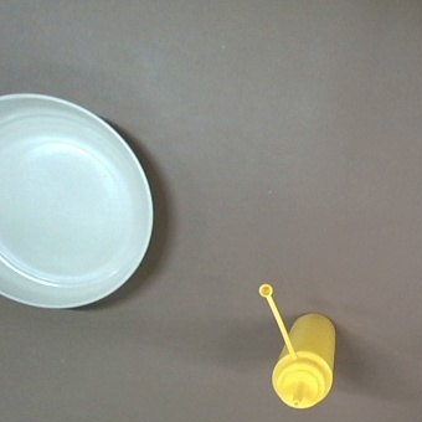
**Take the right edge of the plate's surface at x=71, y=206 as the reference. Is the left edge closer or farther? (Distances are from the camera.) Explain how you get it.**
Normal (right, down, forward): x=-0.31, y=0.03, z=-0.95
Result: Farther

